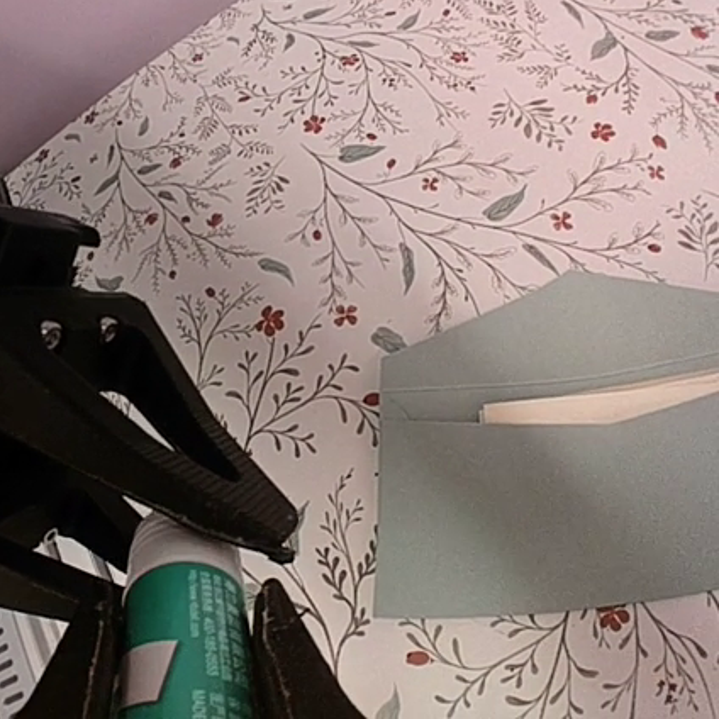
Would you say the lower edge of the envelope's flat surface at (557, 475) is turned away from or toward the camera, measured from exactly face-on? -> Toward
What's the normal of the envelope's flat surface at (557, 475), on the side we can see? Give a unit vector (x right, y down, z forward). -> (-0.19, -0.41, -0.89)
